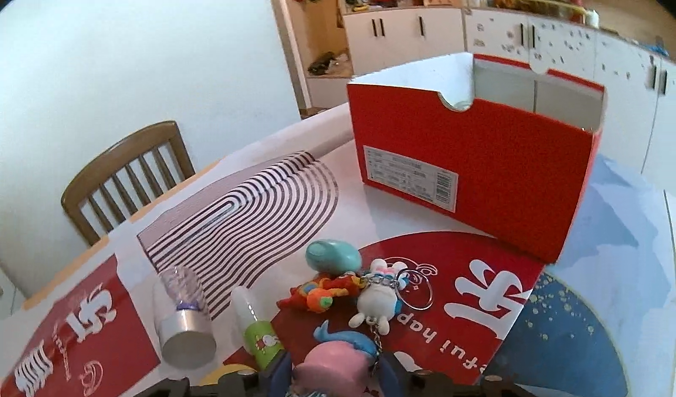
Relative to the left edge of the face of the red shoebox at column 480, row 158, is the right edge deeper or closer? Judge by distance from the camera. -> Closer
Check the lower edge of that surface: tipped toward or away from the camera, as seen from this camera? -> Away from the camera
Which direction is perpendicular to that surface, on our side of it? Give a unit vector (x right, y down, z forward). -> x=-0.71, y=0.47, z=-0.53
